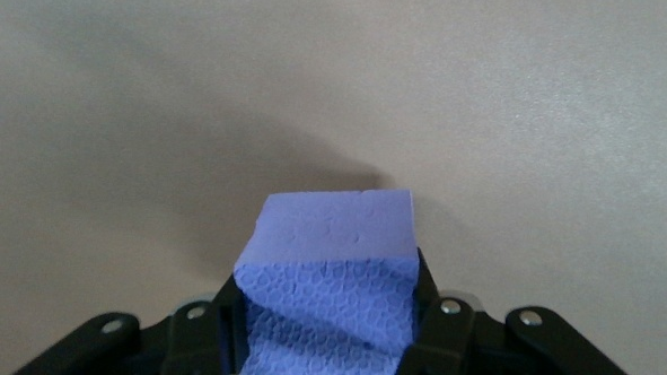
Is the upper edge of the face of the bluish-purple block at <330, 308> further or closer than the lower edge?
Closer
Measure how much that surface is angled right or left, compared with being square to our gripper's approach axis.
Left by 1°
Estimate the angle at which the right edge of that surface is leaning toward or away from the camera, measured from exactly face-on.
Toward the camera by 5°
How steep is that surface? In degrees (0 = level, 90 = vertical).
4°
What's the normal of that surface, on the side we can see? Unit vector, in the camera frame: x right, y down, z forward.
(-0.07, 0.22, -0.97)
